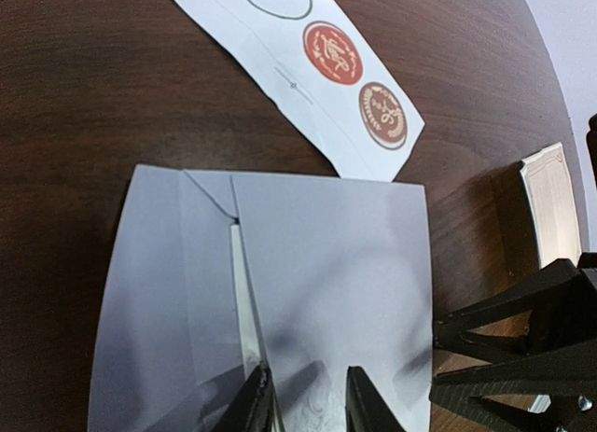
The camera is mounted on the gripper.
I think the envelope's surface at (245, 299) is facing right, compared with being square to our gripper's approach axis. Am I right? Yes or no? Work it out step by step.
Normal (right, down, forward): x=0.51, y=-0.10, z=-0.86
Fingers: x=0.03, y=-0.41, z=0.91
Result: Yes
